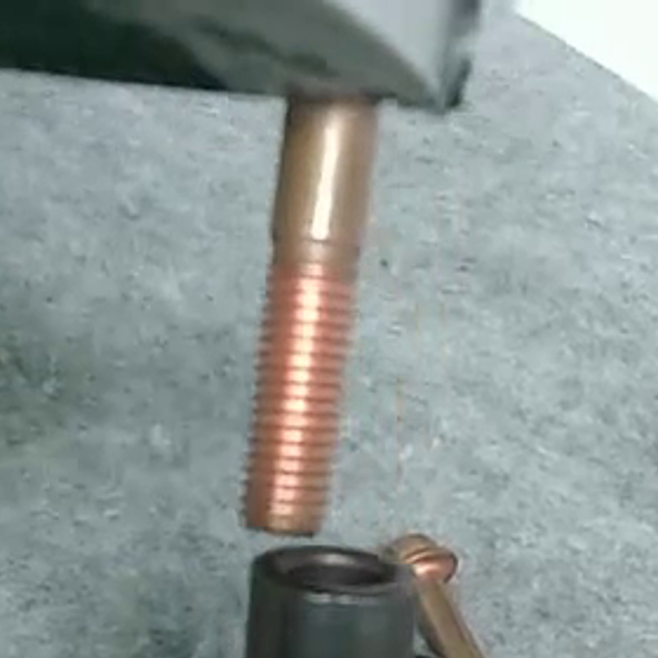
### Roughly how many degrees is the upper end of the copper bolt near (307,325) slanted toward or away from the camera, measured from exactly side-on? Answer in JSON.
{"direction": "toward", "degrees": 1}

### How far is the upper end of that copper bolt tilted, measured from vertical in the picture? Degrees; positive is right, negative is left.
6

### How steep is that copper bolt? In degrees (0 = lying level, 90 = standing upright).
55 degrees.

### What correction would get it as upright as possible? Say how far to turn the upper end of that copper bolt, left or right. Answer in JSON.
{"turn": "right", "degrees": 5}

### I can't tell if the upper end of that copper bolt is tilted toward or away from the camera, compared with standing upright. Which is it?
Away.

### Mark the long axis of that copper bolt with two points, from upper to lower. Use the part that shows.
(332,95) and (284,533)

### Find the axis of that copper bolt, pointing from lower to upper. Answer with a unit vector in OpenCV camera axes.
x=0.12, y=-0.99, z=-0.01

